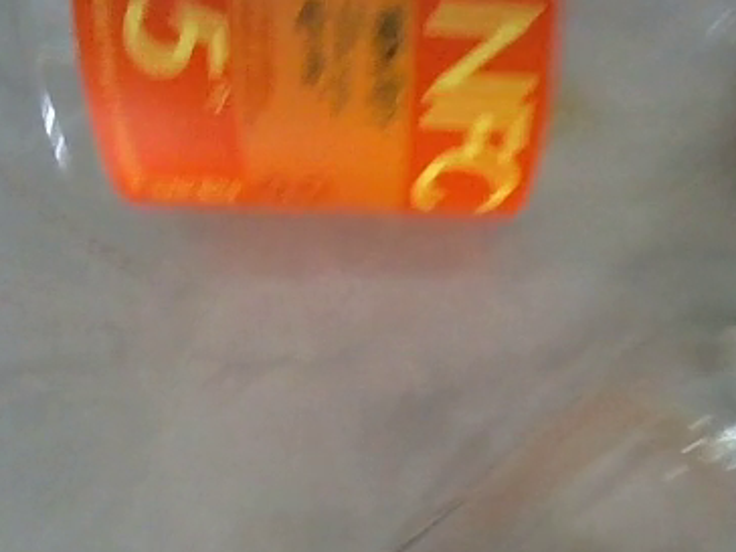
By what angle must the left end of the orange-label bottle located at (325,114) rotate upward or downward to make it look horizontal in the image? 0 degrees
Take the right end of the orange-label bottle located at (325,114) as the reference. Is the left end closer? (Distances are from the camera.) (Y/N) N
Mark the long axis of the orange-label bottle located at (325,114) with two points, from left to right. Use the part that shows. (88,115) and (550,115)
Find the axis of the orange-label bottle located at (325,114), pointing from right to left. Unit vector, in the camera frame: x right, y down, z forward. [-0.99, -0.01, 0.13]
